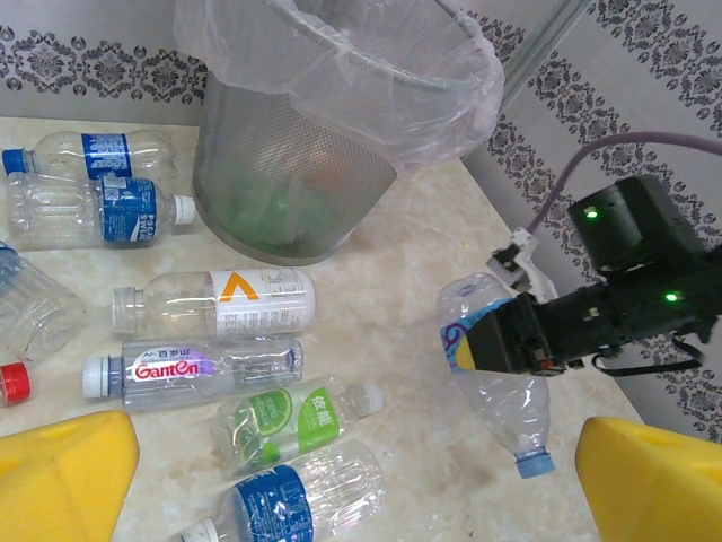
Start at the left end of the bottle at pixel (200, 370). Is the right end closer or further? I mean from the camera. Further
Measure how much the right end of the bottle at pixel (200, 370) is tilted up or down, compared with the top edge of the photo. Up by 5°
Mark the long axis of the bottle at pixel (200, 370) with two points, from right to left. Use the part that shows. (303, 361) and (82, 380)
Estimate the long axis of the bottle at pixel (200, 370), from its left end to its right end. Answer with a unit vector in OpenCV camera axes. [0.84, 0.03, 0.55]
